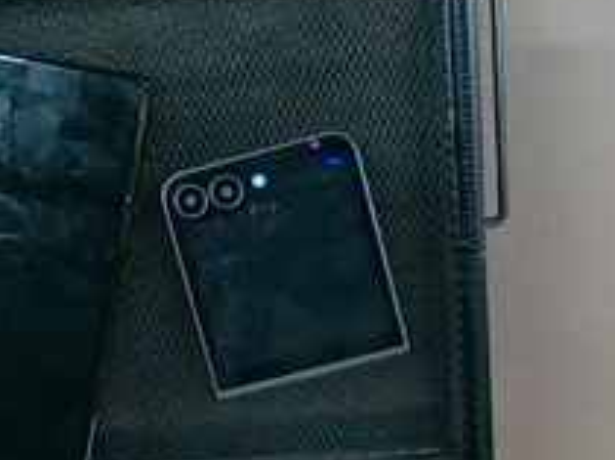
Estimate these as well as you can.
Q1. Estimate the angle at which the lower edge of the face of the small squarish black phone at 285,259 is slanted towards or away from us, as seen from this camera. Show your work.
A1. Normal (right, down, forward): x=-0.02, y=0.10, z=-1.00
Result: Away from us by 7 degrees

